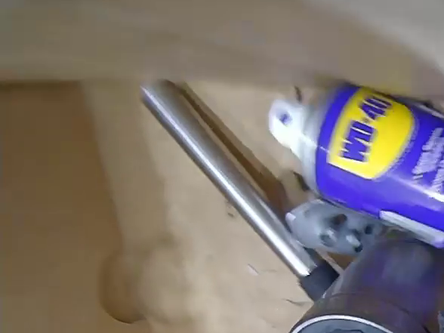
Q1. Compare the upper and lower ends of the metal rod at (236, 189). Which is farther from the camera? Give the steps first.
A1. Ends: upper (148, 82); lower (309, 274)
Axis, lower to upper (right, down, forward): (-0.53, -0.73, 0.44)
Result: The upper end.

